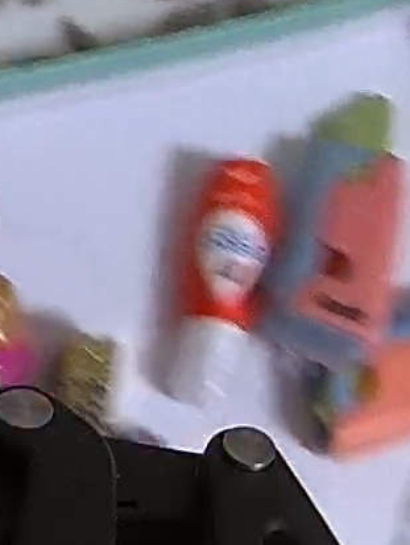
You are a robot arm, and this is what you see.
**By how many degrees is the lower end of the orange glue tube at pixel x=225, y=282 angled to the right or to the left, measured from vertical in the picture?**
12° left

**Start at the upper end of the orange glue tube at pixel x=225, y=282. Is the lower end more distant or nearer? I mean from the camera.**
nearer

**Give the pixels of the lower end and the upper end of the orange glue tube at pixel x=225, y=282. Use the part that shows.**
x=193, y=404 and x=246, y=158

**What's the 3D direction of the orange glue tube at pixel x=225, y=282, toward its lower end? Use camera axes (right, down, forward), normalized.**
x=-0.18, y=0.96, z=-0.22

